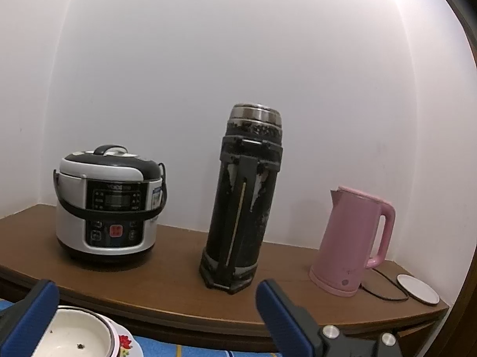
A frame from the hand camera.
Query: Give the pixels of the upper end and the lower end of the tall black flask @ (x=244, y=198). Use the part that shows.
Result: (x=256, y=104) and (x=222, y=291)
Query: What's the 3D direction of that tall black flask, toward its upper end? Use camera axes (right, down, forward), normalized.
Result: x=0.17, y=-0.98, z=-0.05
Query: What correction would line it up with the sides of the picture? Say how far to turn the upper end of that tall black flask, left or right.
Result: Turn it 10° left.
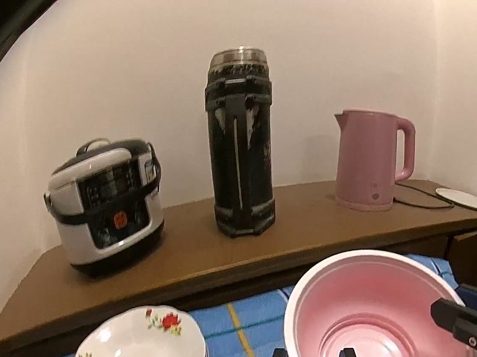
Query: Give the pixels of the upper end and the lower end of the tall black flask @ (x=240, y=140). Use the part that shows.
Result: (x=240, y=47) and (x=246, y=235)
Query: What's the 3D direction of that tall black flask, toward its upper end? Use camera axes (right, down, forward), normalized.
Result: x=-0.09, y=-0.98, z=-0.18
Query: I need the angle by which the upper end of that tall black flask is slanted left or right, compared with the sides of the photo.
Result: 2° left.
